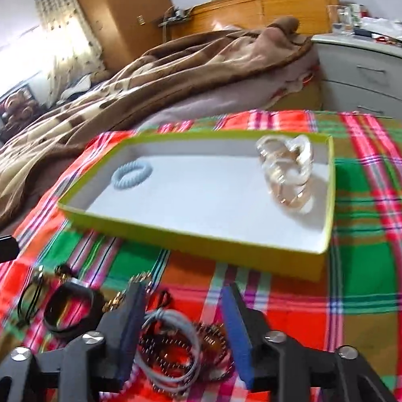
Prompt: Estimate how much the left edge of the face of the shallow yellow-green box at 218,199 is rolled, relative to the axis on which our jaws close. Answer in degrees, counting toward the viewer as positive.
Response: -17

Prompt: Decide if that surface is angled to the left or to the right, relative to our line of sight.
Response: Left

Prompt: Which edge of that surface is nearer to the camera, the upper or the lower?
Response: Lower

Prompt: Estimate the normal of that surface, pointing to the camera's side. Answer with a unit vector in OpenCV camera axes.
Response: x=-0.24, y=-0.73, z=-0.64

